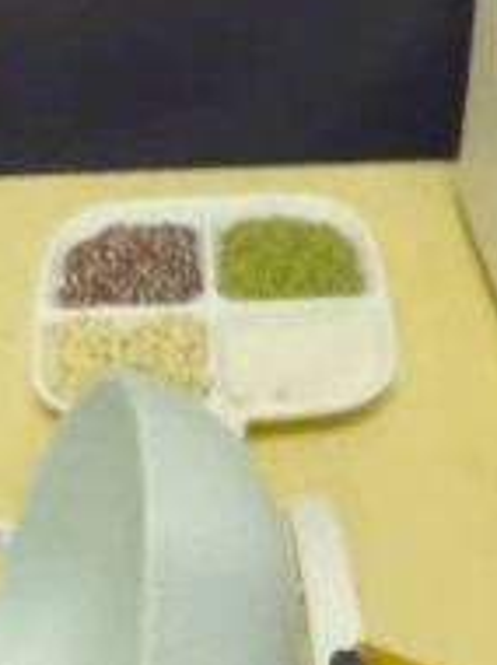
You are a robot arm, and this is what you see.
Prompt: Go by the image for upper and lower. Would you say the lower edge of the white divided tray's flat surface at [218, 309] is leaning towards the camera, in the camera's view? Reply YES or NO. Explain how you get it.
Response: Normal (right, down, forward): [0.01, -0.75, -0.66]
Result: YES

